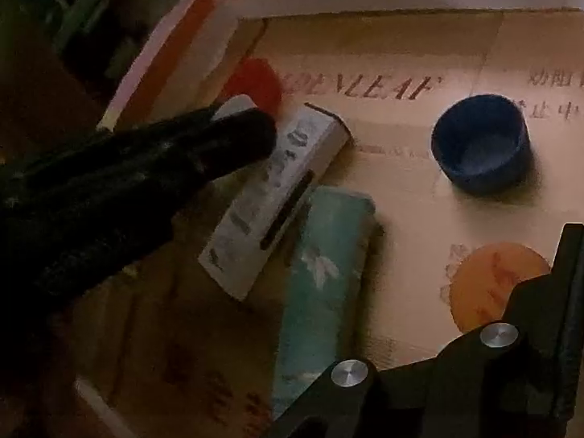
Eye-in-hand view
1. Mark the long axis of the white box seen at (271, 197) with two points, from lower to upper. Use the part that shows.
(220, 288) and (331, 109)
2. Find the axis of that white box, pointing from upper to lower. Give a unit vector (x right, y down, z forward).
x=-0.56, y=0.82, z=0.02
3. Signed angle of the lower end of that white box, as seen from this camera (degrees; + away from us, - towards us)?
1
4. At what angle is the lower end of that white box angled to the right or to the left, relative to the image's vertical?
left by 32 degrees
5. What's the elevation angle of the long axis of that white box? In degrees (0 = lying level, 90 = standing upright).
3 degrees
